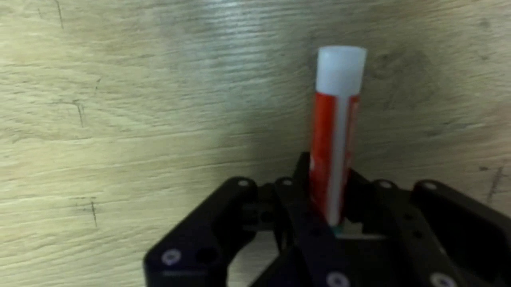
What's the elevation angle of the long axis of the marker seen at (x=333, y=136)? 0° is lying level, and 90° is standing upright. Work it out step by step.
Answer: Ends: upper (x=345, y=46); lower (x=322, y=224)
Axis, lower to upper (right, down, forward): [0.05, -0.96, -0.26]
Up: [-0.07, 0.17, -0.98]
Result: 5°
